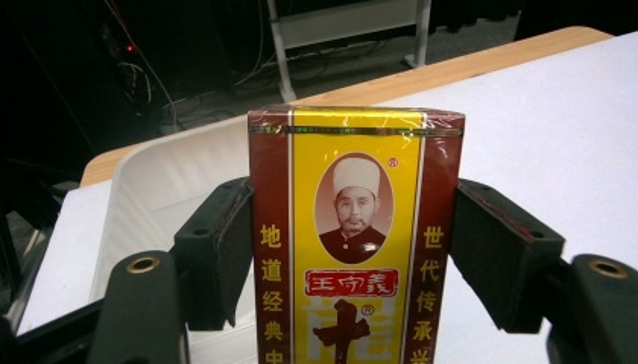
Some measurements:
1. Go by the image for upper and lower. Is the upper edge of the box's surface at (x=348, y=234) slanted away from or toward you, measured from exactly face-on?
toward
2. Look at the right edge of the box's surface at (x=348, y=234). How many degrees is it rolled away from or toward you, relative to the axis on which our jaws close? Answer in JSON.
{"direction": "none", "degrees": 0}
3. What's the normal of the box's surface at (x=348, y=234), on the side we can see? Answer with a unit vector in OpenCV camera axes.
[-0.01, 0.19, -0.98]
